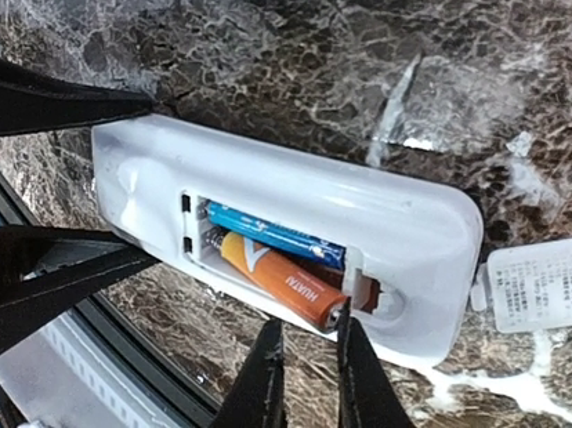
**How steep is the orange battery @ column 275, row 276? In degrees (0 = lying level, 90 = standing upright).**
12 degrees.

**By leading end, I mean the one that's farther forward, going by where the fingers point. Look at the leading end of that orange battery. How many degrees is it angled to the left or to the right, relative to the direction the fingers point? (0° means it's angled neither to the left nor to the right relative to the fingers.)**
48 degrees left.

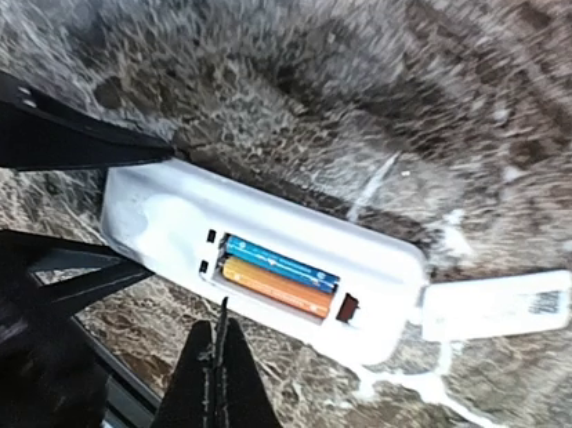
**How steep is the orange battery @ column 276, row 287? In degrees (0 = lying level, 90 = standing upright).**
0 degrees.

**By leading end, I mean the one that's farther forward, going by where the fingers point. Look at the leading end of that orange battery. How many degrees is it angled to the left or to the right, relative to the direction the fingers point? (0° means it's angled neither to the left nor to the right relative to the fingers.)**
60 degrees left.

